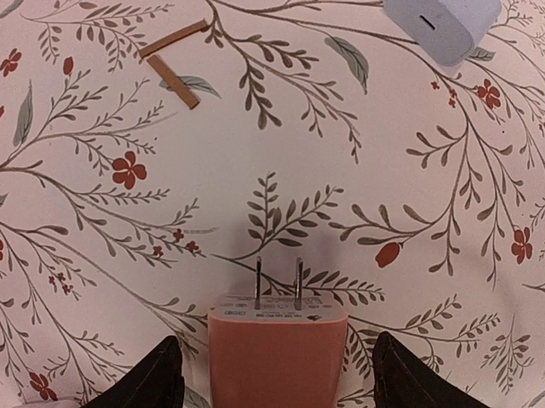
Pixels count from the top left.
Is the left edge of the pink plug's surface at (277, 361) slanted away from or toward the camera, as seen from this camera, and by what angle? 2° toward the camera
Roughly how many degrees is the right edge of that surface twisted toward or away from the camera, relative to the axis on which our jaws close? 2° away from the camera
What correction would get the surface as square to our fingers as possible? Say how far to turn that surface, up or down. Turn it 27° down
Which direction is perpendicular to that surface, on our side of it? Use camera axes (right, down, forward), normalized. [0.02, -0.04, -1.00]
